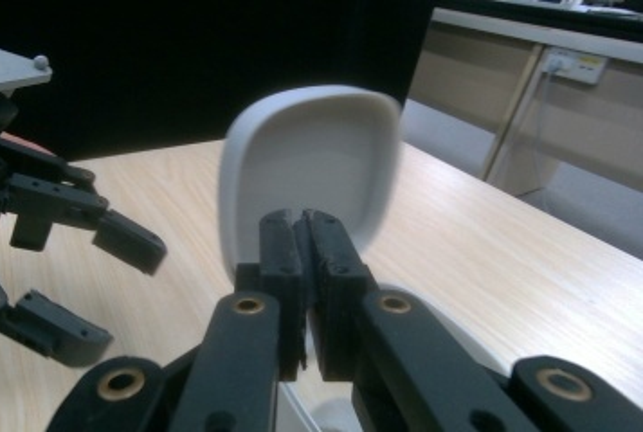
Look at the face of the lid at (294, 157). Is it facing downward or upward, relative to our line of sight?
down
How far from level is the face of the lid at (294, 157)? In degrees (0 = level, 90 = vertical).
90 degrees
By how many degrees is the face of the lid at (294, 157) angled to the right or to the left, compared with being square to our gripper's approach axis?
right by 36 degrees
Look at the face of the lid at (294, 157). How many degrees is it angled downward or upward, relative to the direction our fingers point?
down by 19 degrees
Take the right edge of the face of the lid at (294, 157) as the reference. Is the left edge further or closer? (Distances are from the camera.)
closer
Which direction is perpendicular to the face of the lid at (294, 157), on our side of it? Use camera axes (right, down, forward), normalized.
x=0.66, y=0.49, z=-0.56
